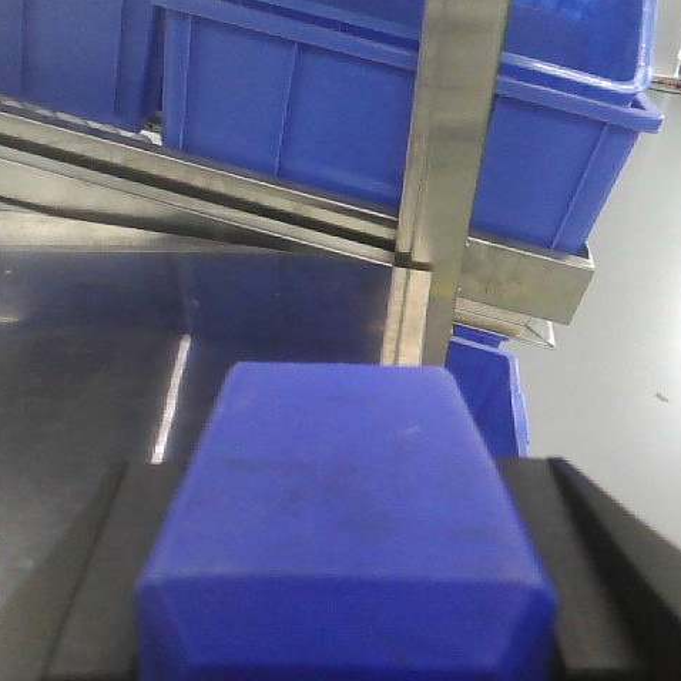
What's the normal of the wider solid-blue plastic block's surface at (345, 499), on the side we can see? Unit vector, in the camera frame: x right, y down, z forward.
[-0.01, -0.92, -0.40]

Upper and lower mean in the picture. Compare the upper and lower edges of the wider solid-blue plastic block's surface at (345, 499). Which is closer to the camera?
Lower.

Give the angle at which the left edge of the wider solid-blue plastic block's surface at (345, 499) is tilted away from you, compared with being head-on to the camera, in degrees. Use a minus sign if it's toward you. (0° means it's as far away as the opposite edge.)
0

